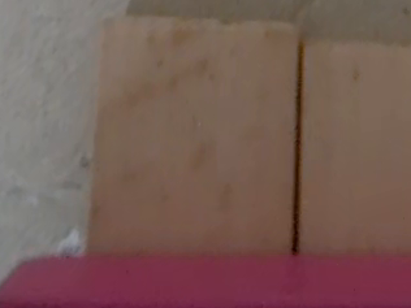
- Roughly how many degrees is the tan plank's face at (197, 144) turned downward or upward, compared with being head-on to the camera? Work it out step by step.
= Normal (right, down, forward): [-0.07, 0.16, -0.99]
Result: 9 degrees down
